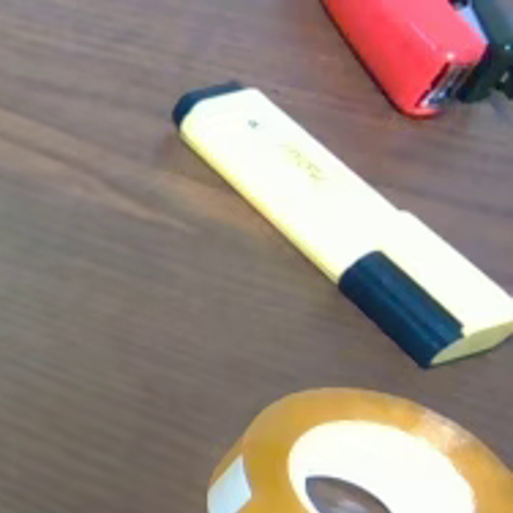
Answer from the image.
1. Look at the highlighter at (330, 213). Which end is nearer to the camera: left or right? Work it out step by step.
Ends: right (489, 347); left (189, 91)
Axis, left to right (right, down, forward): (0.59, 0.67, -0.46)
Result: Right
